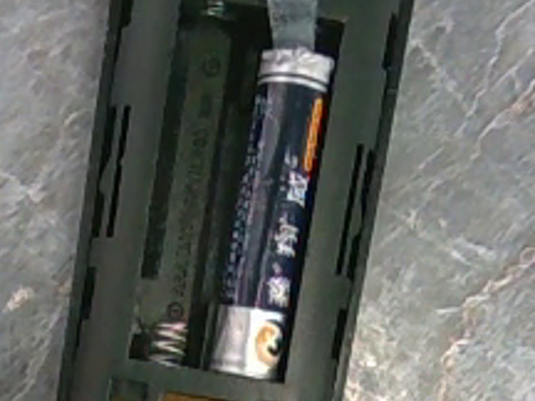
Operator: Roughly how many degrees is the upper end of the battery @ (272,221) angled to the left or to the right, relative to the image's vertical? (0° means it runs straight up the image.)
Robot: 10 degrees to the right
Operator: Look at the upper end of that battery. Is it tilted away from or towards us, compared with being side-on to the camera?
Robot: away from us
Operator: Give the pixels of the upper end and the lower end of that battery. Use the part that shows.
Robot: (302,48) and (244,376)
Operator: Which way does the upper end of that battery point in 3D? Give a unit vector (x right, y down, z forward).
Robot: x=0.16, y=-0.96, z=0.21
